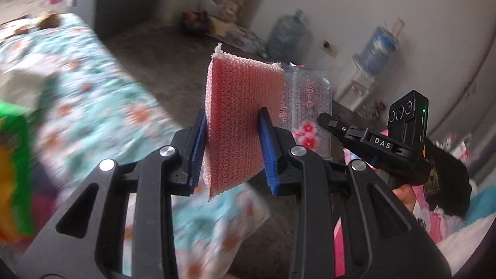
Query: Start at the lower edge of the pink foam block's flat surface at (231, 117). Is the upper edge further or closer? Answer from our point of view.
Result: Closer
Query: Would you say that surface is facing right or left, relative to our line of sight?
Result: Right
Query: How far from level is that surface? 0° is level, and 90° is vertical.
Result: 47 degrees
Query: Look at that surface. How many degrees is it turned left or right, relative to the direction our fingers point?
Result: 41 degrees right
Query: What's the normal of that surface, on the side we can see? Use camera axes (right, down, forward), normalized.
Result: [0.69, 0.20, -0.70]
